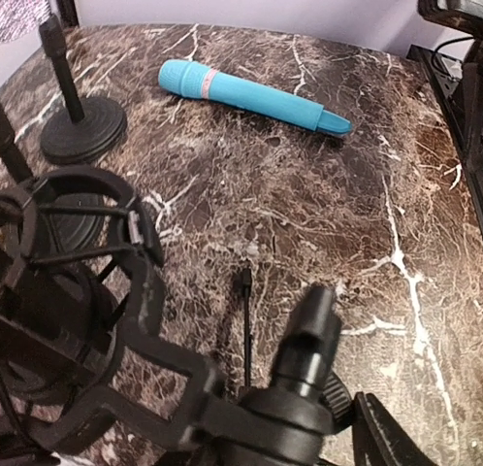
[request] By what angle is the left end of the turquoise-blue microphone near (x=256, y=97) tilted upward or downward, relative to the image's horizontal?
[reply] 17° upward.
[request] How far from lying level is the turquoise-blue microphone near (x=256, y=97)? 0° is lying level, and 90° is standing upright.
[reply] 4°.
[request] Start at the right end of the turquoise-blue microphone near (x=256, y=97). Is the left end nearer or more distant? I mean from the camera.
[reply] More distant.
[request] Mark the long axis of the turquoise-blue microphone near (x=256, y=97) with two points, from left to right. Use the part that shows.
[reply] (x=160, y=71) and (x=350, y=130)
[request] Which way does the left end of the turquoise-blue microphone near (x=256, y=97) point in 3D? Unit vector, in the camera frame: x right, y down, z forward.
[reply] [-0.94, -0.34, 0.10]
